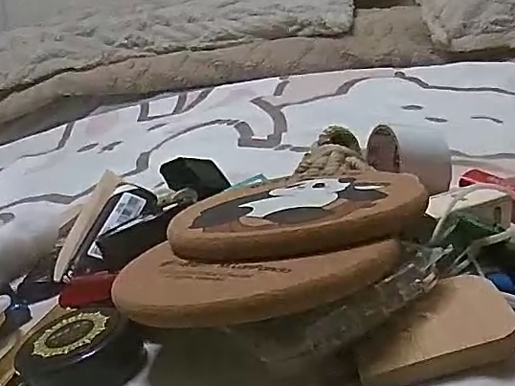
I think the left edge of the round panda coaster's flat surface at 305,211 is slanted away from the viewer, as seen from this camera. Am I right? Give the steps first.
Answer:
Normal (right, down, forward): x=-0.22, y=-0.95, z=-0.20
Result: Yes.
